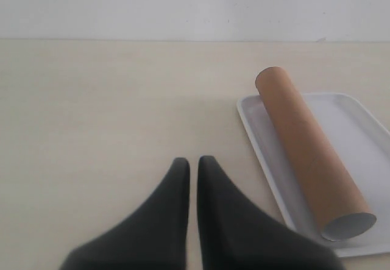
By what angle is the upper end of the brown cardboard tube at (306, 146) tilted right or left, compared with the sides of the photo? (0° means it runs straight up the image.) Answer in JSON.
{"direction": "left", "degrees": 29}
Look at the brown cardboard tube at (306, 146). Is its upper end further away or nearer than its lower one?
Further away
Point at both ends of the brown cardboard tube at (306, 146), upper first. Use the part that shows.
(265, 69) and (356, 235)
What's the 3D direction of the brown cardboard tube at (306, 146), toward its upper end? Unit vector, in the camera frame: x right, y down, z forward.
(-0.10, -0.69, 0.72)
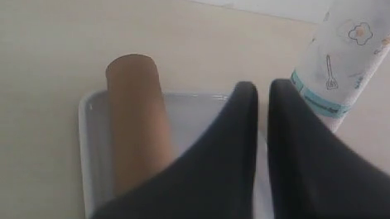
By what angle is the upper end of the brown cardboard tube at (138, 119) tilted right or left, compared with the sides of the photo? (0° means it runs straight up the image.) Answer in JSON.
{"direction": "left", "degrees": 7}
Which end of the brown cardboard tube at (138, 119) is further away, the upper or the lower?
The upper end
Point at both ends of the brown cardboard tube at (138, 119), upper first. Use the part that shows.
(130, 54) and (146, 189)
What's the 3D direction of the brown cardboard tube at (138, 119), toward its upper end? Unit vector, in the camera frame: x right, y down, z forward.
(-0.21, -0.79, 0.57)
